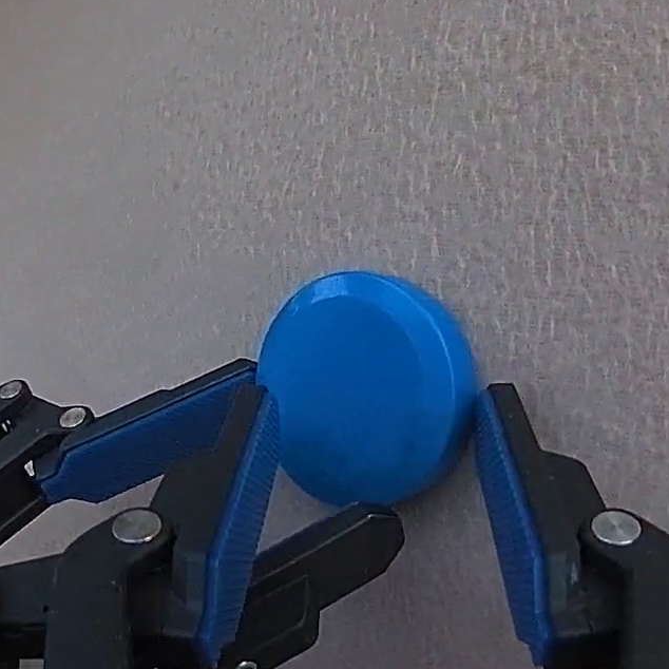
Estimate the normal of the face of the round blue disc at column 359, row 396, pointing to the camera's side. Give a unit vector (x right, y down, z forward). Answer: (-0.51, 0.02, -0.86)
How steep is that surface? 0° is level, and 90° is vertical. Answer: 6°
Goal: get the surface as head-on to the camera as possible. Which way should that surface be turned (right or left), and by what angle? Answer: turn it 28° right
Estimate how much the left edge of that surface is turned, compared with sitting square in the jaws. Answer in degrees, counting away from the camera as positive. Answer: 27
